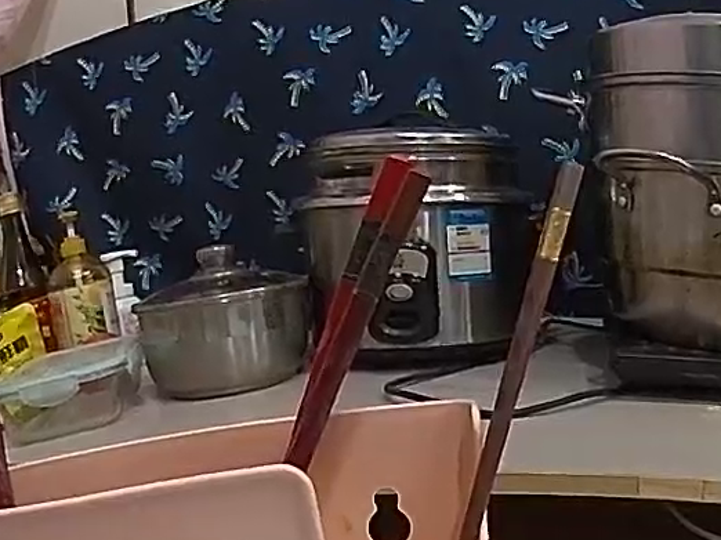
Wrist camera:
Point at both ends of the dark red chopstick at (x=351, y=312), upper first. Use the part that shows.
(x=411, y=161) and (x=296, y=467)
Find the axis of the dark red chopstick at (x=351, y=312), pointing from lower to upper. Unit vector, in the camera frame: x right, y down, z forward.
x=0.33, y=-0.94, z=-0.10
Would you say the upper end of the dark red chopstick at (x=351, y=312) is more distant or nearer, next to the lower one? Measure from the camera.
Nearer.
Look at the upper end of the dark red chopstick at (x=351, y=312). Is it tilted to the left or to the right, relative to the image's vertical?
Right.
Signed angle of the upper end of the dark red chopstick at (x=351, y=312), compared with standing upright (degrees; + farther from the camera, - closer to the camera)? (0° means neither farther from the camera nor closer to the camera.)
-2
